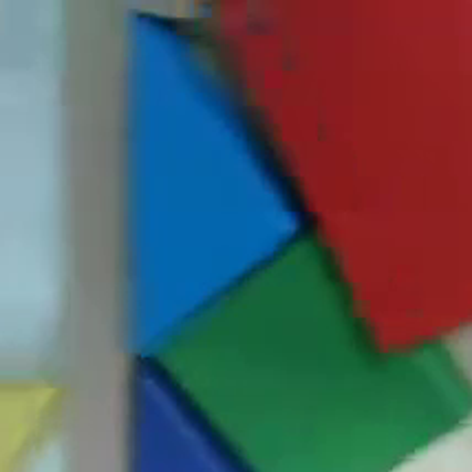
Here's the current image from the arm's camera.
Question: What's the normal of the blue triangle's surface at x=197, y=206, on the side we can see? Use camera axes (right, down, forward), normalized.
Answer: x=-0.44, y=0.15, z=-0.88

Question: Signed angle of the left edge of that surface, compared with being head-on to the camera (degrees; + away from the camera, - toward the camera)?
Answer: 28

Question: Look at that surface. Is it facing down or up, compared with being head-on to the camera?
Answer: Down.

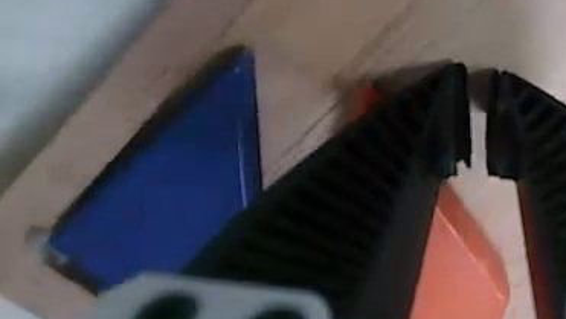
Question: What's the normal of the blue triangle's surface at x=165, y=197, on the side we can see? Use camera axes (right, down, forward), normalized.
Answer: x=-0.17, y=0.45, z=-0.87

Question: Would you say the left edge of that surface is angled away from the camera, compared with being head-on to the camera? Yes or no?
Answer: Yes.

